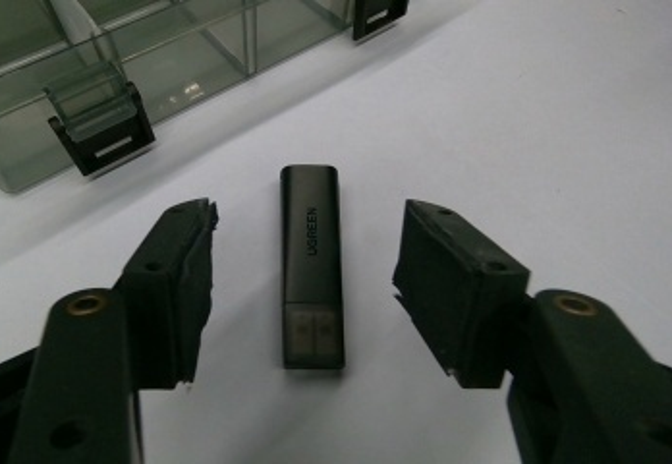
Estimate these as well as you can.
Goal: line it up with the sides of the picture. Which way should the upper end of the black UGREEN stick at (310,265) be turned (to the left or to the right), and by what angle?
turn it 1 degree right

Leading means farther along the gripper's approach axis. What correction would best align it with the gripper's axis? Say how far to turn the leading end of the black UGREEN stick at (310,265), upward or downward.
turn it 48 degrees down

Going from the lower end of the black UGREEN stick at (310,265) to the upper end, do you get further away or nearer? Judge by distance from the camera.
further away

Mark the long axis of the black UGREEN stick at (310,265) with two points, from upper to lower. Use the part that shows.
(309,164) and (311,369)

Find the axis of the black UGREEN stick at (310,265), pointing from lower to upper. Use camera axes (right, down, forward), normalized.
[-0.03, -0.91, 0.42]

